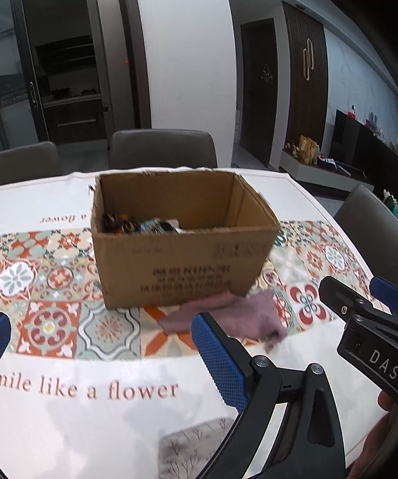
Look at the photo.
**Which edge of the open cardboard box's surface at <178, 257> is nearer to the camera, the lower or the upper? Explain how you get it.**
Normal (right, down, forward): (0.25, 0.68, -0.69)
Result: the upper edge

